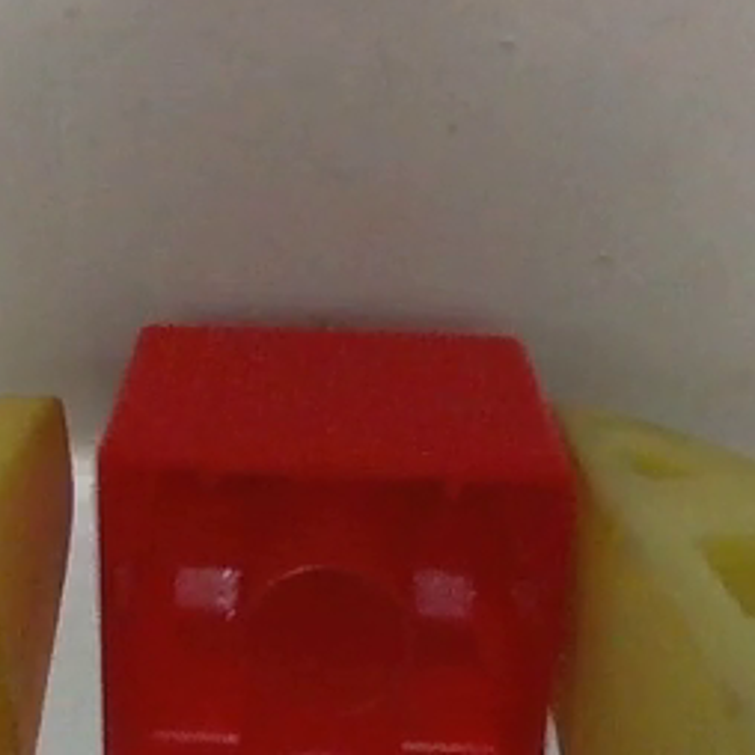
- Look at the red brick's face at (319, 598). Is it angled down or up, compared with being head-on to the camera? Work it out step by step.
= Normal (right, down, forward): [0.04, 0.45, -0.89]
Result: Down.
